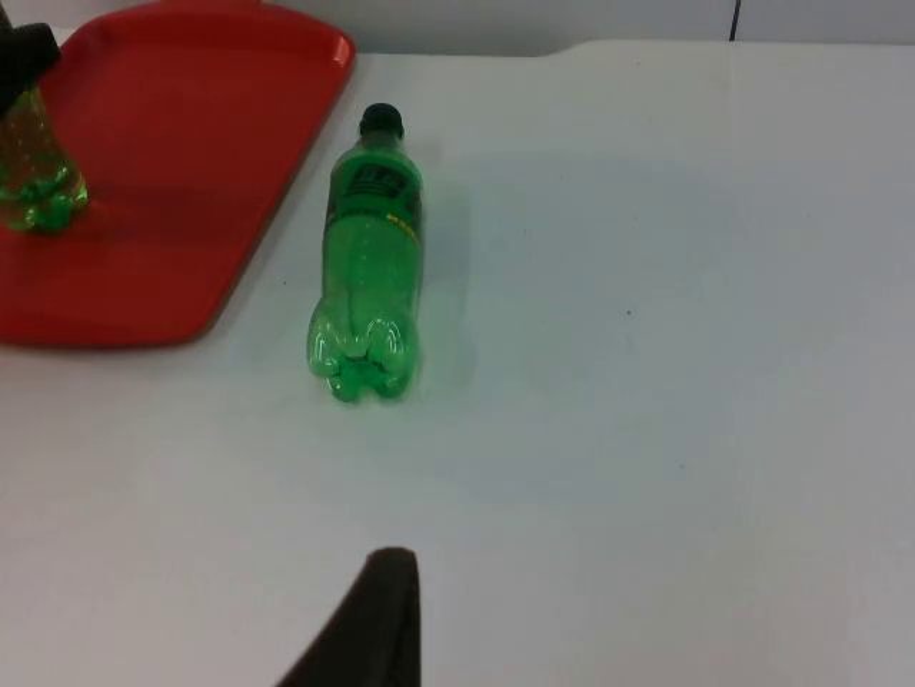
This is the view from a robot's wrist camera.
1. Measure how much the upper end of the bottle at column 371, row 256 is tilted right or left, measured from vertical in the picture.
right by 5°
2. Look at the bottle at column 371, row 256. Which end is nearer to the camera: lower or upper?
the lower end
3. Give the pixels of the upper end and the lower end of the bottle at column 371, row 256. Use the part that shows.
column 384, row 103 and column 359, row 402
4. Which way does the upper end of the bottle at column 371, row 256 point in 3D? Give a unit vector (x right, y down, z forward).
(0.00, -0.79, 0.62)
